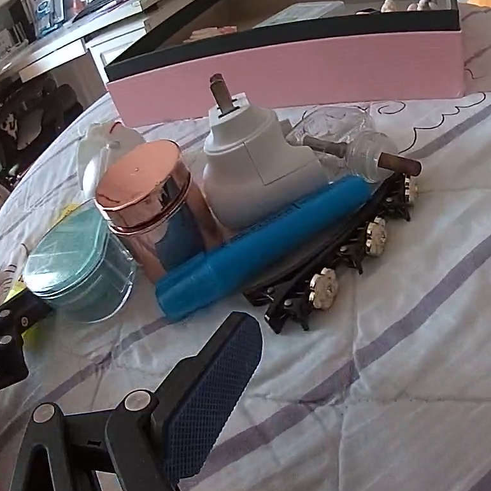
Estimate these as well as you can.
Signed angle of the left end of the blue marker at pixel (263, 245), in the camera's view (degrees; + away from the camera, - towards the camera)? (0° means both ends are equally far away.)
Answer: 0
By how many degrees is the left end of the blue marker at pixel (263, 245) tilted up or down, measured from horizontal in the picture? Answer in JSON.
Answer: {"direction": "down", "degrees": 31}
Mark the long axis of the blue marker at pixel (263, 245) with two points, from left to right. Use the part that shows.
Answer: (161, 310) and (369, 183)
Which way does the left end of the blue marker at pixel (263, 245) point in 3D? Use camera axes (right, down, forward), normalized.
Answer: [-0.86, 0.51, 0.05]
